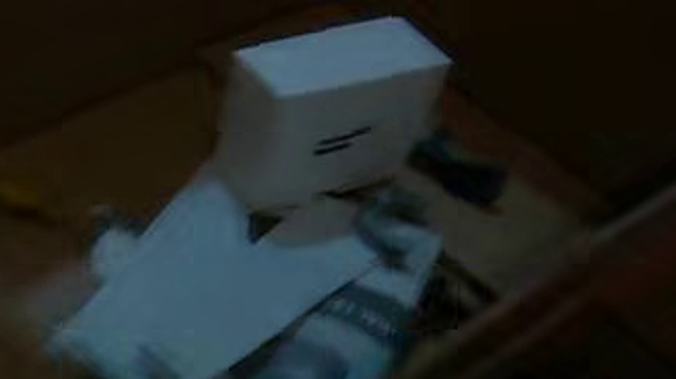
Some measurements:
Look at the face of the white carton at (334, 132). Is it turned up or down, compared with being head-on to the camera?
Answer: Down
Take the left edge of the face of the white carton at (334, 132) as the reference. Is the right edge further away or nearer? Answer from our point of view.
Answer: Further away
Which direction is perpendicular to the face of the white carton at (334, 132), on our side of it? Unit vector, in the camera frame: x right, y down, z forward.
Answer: x=0.58, y=0.57, z=-0.59
